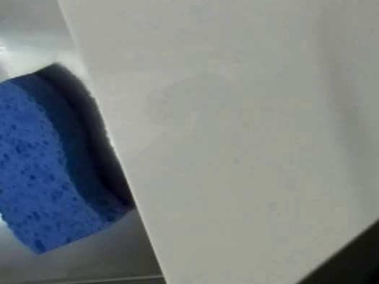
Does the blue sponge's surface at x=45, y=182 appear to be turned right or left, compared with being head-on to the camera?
Left.
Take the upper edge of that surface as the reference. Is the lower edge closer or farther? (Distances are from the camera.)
Farther.
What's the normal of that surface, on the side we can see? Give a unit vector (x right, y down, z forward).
[-0.48, 0.37, -0.80]
